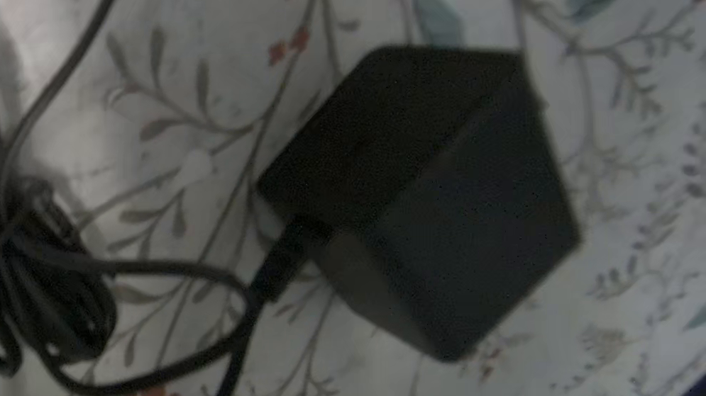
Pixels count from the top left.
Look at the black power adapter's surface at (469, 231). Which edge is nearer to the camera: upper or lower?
Upper
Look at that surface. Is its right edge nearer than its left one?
No
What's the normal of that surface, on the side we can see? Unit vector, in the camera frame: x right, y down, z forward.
[0.73, 0.31, -0.61]
